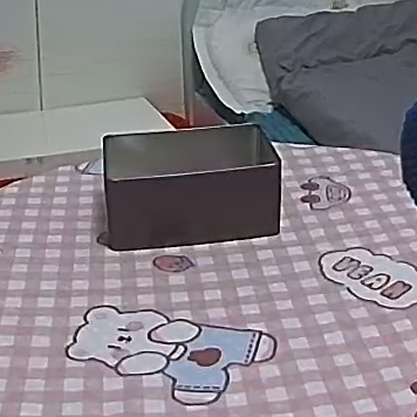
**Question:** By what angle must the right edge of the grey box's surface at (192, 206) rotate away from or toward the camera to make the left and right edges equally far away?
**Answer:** turn it 9° toward the camera

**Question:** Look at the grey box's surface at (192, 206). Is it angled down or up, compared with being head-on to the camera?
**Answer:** down

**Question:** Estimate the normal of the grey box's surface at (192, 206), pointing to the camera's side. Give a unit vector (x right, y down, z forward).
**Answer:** [0.15, 0.48, -0.86]

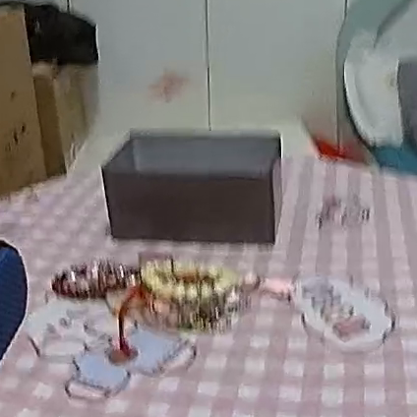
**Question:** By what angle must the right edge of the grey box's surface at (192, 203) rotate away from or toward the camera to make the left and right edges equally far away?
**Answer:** turn it 13° away from the camera

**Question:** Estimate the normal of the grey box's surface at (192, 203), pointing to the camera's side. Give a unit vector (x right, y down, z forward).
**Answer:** [-0.17, 0.45, -0.88]

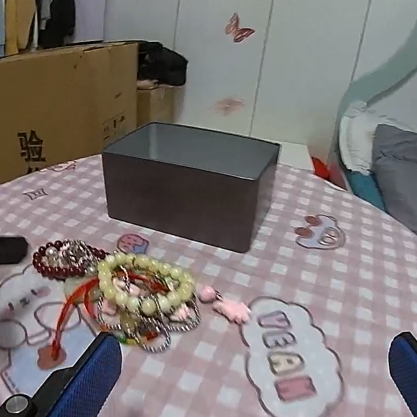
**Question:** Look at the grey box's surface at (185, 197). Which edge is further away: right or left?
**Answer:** left

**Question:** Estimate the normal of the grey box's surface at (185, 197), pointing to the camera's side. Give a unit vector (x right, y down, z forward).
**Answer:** [-0.35, 0.48, -0.81]

